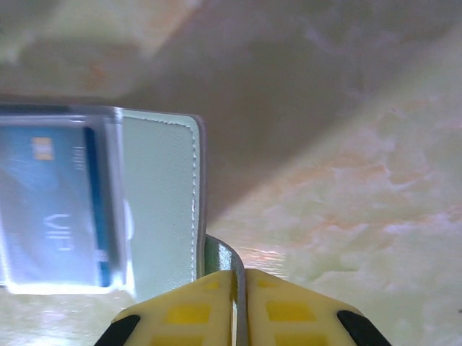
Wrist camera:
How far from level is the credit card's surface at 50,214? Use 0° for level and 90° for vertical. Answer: 2 degrees.
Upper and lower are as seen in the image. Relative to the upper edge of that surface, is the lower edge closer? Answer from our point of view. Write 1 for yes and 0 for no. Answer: 0
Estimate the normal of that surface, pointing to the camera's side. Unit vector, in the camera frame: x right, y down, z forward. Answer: x=0.00, y=0.23, z=-0.97
